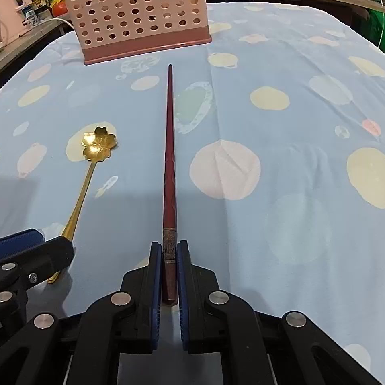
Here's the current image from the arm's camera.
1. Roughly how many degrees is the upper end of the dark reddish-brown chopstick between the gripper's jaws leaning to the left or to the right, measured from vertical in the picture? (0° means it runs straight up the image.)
0 degrees
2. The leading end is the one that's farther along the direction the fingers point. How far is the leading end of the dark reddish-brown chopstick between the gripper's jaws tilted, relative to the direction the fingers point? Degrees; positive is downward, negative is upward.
-37
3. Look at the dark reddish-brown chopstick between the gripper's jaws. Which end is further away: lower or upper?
upper
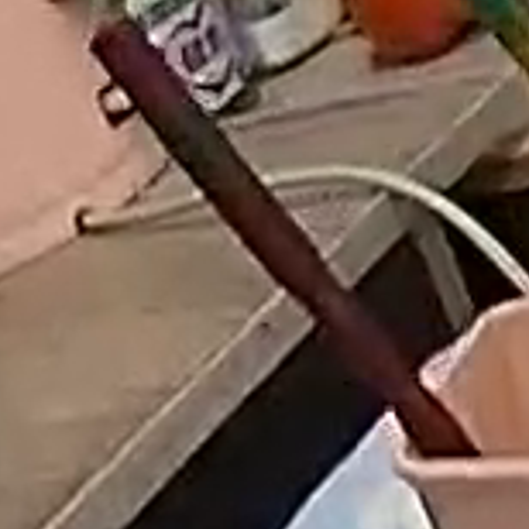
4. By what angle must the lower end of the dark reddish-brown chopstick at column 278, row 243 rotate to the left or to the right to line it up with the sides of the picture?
turn it left by 40 degrees
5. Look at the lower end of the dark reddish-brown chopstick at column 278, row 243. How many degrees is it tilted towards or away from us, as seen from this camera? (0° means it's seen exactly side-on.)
away by 6 degrees
